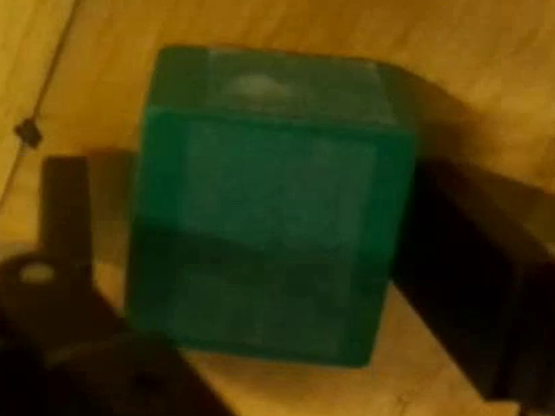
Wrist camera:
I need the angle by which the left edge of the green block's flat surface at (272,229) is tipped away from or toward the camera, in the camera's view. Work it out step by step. Normal (right, down, forward): [0.06, 0.38, -0.92]
Result: 3° toward
